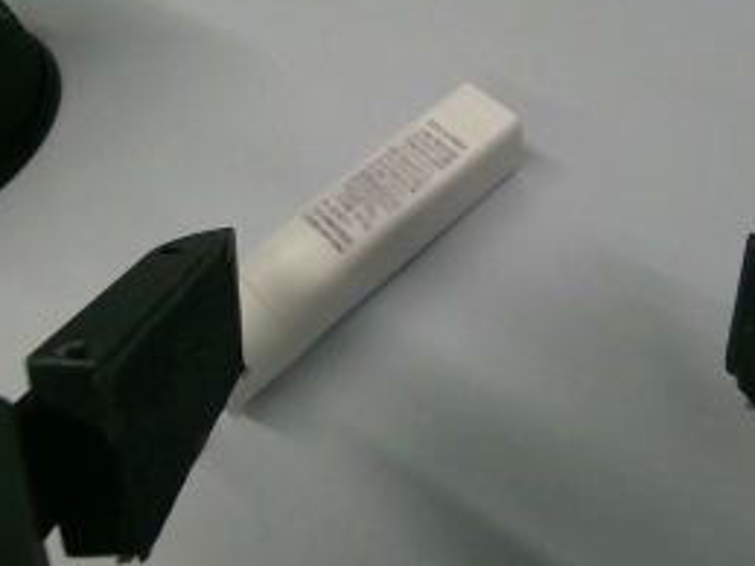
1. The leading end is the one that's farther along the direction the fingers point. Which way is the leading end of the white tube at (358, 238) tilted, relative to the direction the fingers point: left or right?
Right.
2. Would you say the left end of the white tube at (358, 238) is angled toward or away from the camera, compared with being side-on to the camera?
Toward.
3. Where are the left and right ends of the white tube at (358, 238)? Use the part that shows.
(204, 381) and (503, 103)
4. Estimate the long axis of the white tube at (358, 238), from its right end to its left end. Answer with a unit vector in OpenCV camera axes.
(-0.70, 0.68, -0.21)
